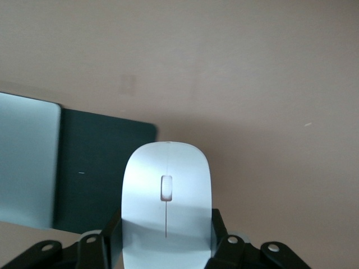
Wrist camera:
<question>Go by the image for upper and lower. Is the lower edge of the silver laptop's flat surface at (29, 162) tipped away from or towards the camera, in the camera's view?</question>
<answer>Away</answer>
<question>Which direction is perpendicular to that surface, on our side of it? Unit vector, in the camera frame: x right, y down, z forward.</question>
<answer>[-0.05, 0.17, -0.98]</answer>
